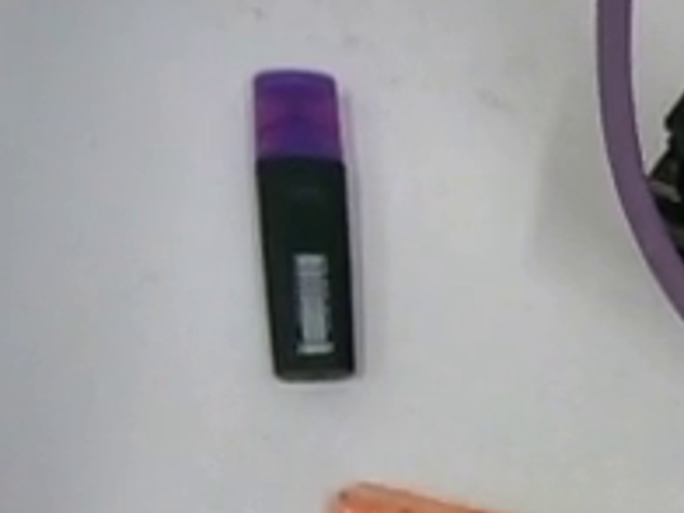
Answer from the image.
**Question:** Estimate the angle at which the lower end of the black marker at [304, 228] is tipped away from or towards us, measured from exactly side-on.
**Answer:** 24 degrees towards

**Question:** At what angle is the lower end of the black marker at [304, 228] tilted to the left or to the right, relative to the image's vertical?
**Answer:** 3 degrees right

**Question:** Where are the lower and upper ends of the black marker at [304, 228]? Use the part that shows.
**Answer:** [313, 379] and [295, 72]

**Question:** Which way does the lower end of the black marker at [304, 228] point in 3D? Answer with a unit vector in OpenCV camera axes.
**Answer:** x=0.04, y=0.92, z=-0.39

